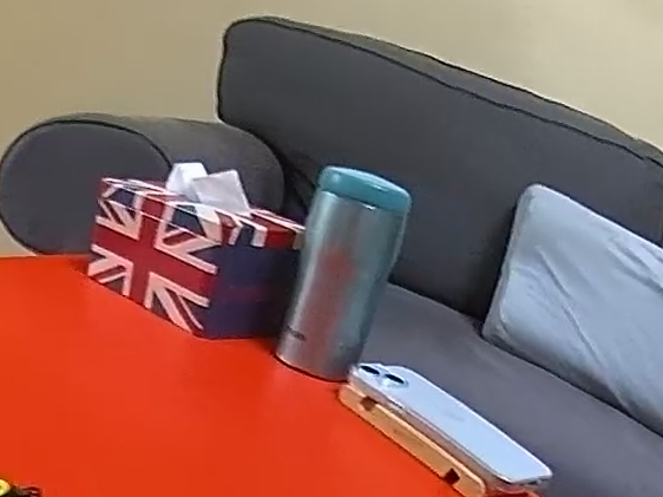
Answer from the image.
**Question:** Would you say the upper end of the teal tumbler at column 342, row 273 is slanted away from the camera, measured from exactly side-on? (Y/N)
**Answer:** N

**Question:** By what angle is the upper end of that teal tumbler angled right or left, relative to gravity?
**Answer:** 3° left

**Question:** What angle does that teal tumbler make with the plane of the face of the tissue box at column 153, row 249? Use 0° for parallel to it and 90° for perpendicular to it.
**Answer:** 0°

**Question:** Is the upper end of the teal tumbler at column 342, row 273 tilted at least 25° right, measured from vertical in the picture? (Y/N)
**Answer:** N

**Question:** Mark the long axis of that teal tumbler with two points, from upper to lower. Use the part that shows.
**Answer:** column 366, row 172 and column 316, row 375

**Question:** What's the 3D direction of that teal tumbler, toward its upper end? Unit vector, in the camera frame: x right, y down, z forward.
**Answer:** [0.24, -0.96, -0.14]

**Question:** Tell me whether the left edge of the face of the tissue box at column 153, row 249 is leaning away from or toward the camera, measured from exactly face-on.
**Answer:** away

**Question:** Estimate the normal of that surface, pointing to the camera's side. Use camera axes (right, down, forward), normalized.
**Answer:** [-0.64, -0.06, -0.77]

